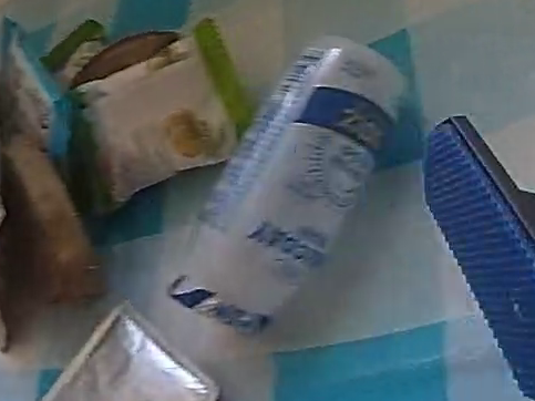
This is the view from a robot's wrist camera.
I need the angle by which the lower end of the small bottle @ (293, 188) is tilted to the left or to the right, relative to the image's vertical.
left by 31°
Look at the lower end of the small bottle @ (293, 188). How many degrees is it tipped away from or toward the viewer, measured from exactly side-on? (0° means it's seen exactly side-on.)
toward by 5°
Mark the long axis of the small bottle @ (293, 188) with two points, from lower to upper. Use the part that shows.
(209, 322) and (370, 49)
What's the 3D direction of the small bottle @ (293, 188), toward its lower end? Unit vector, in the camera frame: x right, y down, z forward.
(-0.50, 0.86, -0.06)
